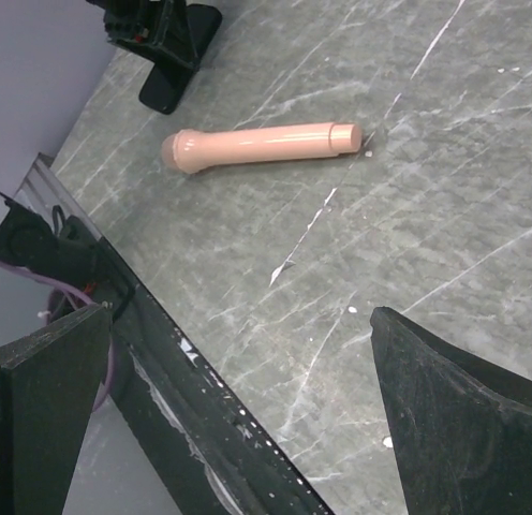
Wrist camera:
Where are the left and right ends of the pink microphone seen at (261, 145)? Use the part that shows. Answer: (162, 156) and (362, 135)
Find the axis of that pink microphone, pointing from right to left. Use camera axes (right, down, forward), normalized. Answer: [-0.84, -0.04, 0.54]
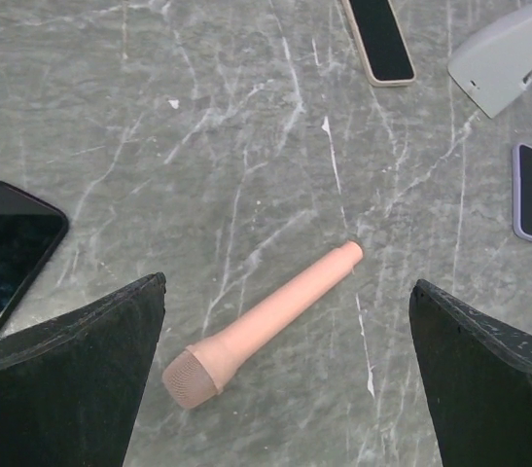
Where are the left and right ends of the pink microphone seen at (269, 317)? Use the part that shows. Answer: (172, 396) and (358, 245)
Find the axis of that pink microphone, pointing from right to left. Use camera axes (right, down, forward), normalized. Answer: [-0.73, 0.48, -0.48]
